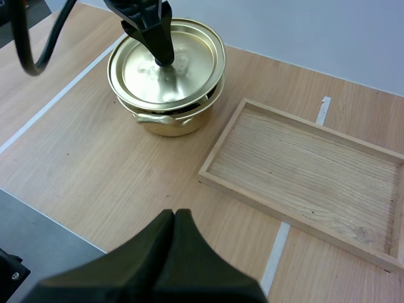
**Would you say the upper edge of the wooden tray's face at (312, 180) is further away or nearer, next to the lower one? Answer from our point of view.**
further away

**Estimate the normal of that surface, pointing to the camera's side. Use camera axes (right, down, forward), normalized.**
(-0.03, -0.52, -0.86)

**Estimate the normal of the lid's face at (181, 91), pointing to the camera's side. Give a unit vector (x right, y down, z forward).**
(-0.06, -0.38, -0.92)

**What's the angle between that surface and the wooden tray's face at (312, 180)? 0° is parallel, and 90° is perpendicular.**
9°

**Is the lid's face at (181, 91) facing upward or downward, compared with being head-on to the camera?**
up

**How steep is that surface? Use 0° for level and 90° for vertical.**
8°

